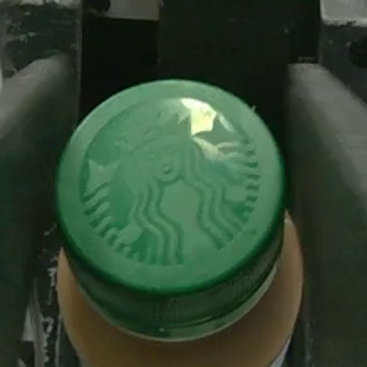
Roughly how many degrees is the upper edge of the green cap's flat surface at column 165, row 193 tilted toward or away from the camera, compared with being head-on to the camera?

21° away from the camera

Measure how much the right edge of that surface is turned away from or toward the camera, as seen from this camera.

7° toward the camera

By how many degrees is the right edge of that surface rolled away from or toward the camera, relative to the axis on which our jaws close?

4° toward the camera

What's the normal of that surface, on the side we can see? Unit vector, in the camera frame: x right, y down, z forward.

x=-0.09, y=-0.36, z=-0.93

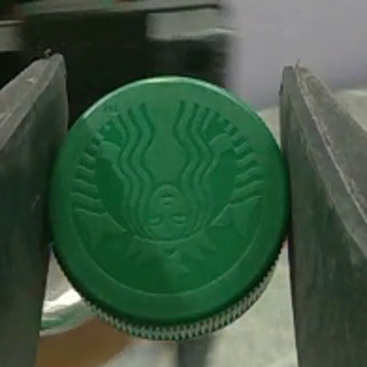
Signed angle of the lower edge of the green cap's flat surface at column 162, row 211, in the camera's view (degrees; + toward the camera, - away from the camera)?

11

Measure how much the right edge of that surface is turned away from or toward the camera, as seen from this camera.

5° toward the camera

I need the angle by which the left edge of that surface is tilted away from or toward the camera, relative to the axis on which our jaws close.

2° away from the camera

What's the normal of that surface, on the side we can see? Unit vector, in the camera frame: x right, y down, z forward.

x=-0.06, y=-0.22, z=-0.97

